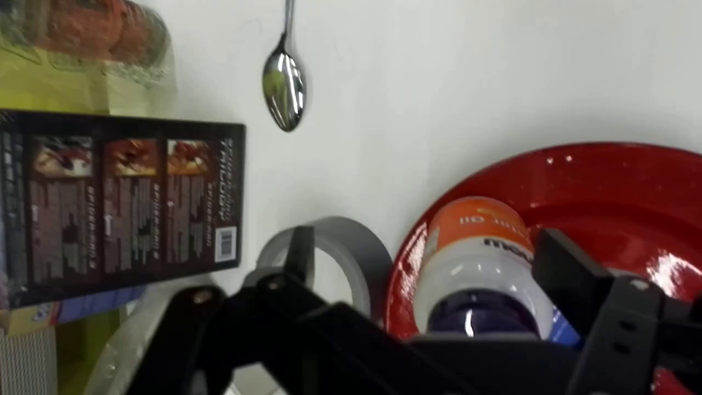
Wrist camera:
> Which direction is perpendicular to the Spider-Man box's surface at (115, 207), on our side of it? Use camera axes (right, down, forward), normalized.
[0.64, 0.19, -0.75]
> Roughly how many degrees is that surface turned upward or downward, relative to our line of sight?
12 degrees down
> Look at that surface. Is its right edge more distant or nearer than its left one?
more distant
